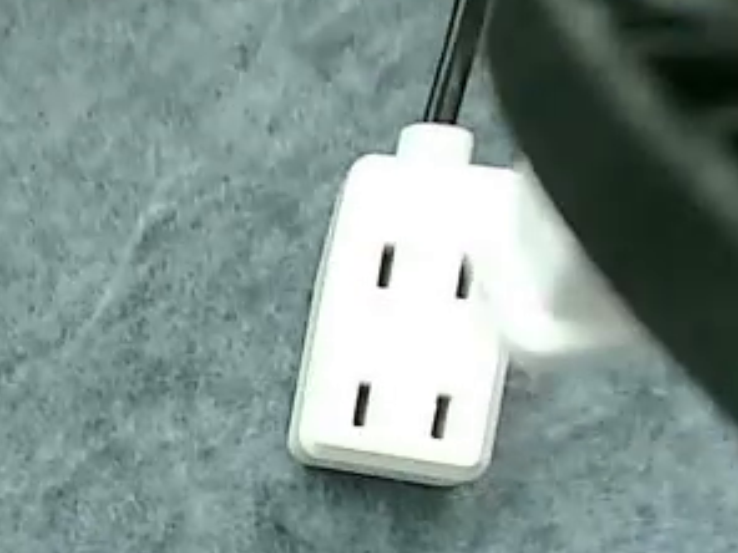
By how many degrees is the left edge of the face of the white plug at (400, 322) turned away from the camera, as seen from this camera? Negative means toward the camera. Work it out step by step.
Normal (right, down, forward): x=0.10, y=-0.21, z=-0.97
Result: -8
